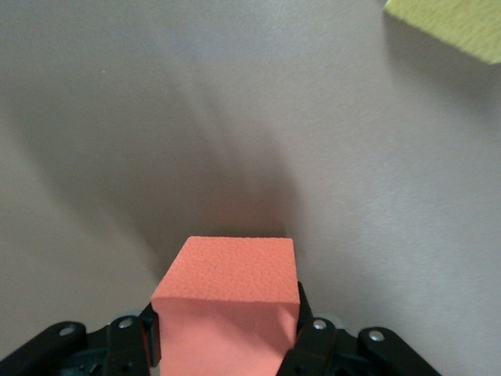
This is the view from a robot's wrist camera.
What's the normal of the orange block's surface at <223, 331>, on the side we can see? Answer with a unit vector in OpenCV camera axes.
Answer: (-0.09, 0.20, -0.97)
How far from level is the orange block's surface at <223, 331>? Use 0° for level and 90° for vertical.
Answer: 1 deg
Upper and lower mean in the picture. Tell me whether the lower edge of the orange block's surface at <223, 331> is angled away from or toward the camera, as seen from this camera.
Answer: Away from the camera
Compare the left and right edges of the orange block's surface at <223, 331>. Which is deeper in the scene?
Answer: The left edge
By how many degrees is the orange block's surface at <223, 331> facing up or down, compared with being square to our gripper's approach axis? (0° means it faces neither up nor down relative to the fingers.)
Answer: Down by 7 deg
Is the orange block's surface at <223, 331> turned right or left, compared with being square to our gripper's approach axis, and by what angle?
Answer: Left by 5 deg
